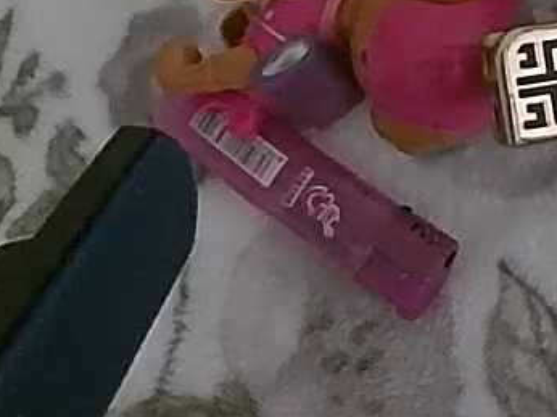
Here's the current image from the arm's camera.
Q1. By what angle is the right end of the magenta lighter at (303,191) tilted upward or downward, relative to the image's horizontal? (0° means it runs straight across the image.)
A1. 38° down

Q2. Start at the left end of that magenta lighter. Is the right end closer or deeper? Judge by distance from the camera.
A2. closer

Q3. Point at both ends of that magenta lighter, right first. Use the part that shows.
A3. (440,292) and (172,83)

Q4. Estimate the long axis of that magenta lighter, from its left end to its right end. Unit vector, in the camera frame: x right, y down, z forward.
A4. x=0.71, y=0.57, z=-0.40

